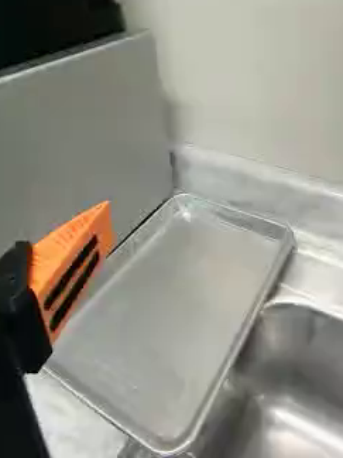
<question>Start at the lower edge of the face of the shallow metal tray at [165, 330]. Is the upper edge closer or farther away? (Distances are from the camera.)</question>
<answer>Farther away.</answer>
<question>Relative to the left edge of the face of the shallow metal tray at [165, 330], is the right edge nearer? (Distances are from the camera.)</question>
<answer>Yep.</answer>
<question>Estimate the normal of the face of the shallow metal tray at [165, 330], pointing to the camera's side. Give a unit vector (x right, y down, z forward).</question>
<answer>[-0.12, -0.73, -0.68]</answer>
